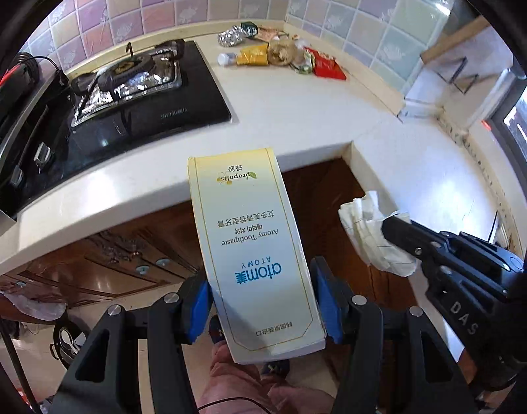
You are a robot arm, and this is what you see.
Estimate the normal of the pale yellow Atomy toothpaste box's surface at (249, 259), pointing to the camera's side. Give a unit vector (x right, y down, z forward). (0.17, -0.26, -0.95)
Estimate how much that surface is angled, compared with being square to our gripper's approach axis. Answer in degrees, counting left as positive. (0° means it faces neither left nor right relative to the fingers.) -10
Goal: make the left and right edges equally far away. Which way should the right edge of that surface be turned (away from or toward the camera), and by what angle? Turn it 6° toward the camera.
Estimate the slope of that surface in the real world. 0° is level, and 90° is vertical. 11°.
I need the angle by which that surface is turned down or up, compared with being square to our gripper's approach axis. 30° up.
